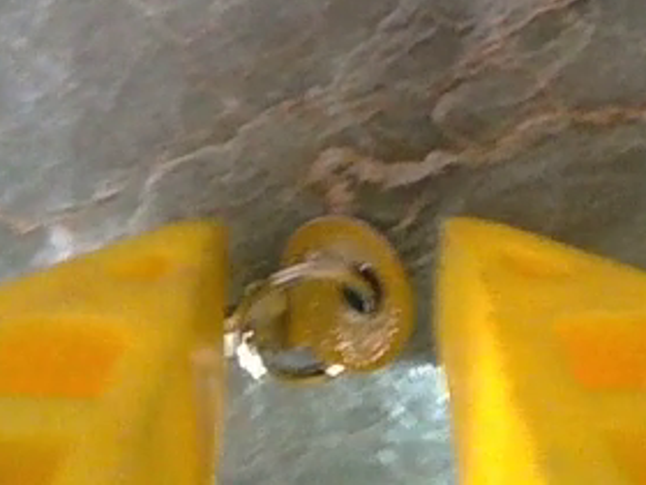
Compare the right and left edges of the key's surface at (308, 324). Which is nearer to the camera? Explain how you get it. Normal (right, down, forward): x=-0.17, y=0.36, z=-0.92
Result: The right edge.
